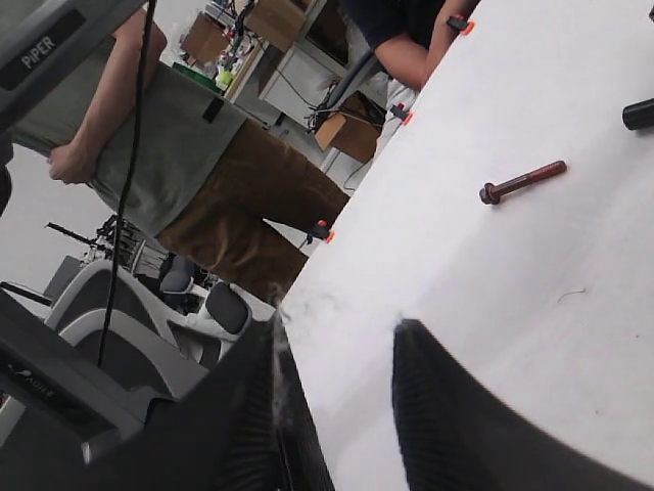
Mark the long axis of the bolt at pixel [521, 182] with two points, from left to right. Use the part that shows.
[480, 198] and [565, 164]

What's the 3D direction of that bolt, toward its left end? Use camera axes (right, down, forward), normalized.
x=-0.65, y=0.28, z=0.71

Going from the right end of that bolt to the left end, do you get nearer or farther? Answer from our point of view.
farther

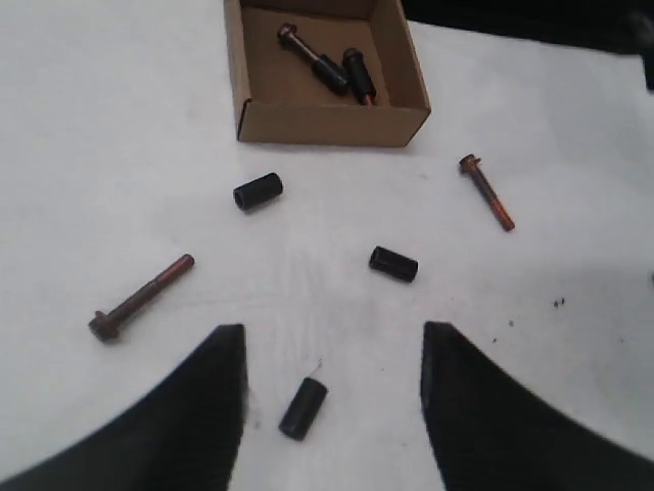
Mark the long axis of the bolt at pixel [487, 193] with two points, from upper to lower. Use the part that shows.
[464, 157] and [511, 230]

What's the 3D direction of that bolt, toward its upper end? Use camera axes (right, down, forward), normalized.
x=-0.48, y=-0.86, z=0.15

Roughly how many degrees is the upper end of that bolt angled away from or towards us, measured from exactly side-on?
away by 5 deg

